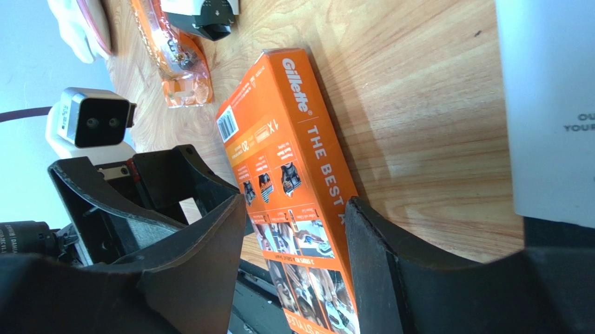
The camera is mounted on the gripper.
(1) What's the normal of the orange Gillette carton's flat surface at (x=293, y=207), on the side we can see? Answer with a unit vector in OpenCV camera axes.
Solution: [-0.78, 0.28, -0.56]
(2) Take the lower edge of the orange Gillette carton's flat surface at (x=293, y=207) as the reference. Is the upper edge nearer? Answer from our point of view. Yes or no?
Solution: yes
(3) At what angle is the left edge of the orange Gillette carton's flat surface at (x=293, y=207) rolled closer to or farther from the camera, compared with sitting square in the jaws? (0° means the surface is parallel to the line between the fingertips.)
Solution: farther by 52 degrees
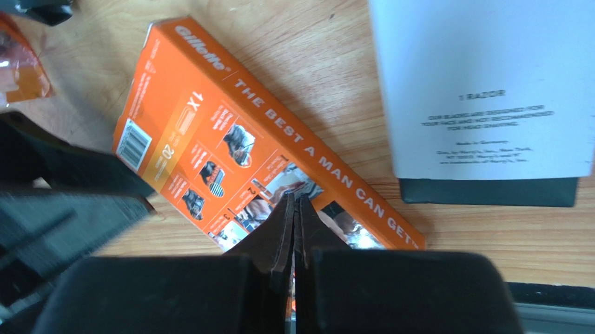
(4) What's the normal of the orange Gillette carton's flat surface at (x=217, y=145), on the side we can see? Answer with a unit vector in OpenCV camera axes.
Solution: [-0.37, 0.50, -0.78]
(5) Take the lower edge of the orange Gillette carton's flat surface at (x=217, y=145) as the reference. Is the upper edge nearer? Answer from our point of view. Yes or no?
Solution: yes
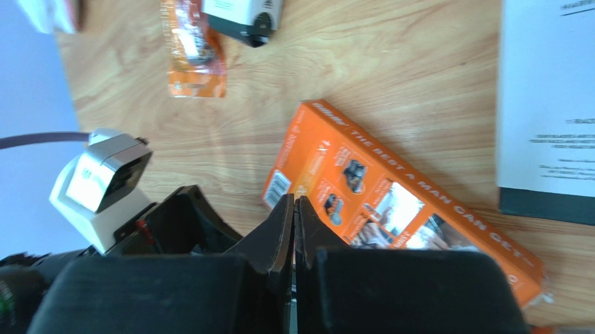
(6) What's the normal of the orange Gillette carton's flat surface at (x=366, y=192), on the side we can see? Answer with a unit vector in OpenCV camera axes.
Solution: [-0.64, 0.21, -0.74]
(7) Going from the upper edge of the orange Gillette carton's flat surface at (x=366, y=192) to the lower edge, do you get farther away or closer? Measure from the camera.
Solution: farther away
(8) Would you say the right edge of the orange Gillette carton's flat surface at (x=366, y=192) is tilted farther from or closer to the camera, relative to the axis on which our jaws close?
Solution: closer
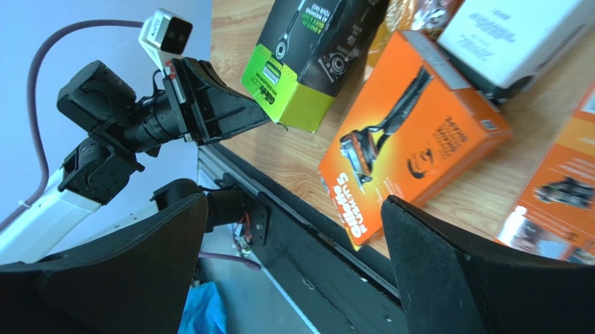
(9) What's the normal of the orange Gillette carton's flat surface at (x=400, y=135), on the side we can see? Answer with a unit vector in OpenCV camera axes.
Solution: [-0.90, 0.17, -0.41]
